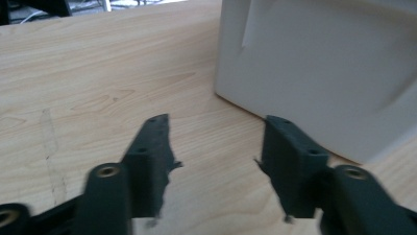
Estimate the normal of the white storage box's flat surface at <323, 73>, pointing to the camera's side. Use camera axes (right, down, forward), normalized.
x=-0.50, y=0.61, z=-0.61

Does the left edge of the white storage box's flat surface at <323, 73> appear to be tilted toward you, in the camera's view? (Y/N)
N

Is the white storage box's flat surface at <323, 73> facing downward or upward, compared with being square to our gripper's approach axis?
downward

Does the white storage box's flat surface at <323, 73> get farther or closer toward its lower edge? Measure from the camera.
farther

